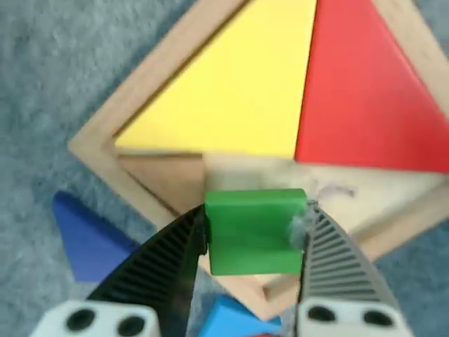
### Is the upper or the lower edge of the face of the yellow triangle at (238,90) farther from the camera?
the lower edge

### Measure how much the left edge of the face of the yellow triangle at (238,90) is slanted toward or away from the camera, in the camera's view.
away from the camera by 1°

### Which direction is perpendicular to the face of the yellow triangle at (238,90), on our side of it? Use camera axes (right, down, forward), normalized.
(-0.06, 0.38, -0.92)

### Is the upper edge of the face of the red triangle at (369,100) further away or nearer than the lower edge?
nearer

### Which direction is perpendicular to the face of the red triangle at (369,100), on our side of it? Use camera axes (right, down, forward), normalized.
(-0.06, 0.38, -0.92)

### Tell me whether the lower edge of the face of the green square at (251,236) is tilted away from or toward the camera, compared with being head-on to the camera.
away from the camera

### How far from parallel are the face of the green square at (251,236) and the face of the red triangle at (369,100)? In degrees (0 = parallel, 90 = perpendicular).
5°

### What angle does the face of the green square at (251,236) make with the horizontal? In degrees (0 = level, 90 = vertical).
4°

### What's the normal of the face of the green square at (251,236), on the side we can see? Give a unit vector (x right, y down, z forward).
(-0.02, 0.46, -0.89)

